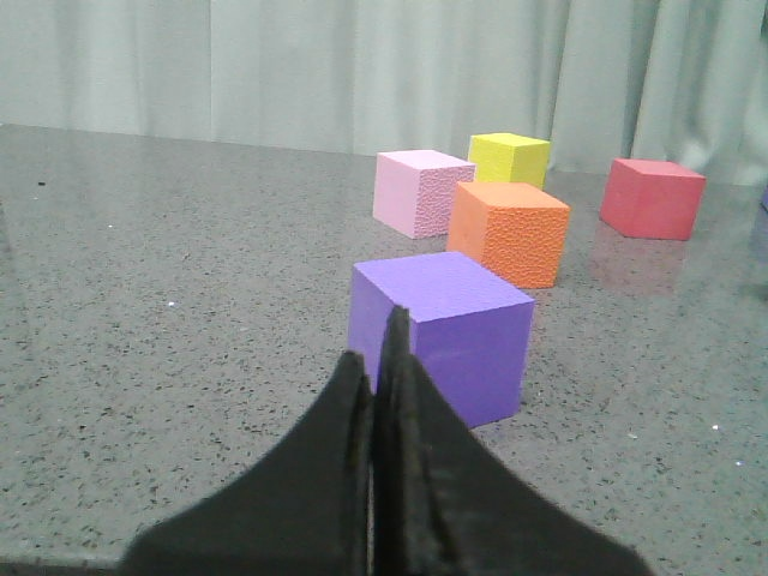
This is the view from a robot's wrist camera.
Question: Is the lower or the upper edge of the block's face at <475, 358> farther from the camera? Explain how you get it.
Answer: Normal (right, down, forward): [0.47, 0.39, -0.79]
Result: Lower

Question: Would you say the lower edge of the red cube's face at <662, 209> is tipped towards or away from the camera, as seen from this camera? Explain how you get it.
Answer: Normal (right, down, forward): [0.06, 0.42, -0.90]
Result: Away

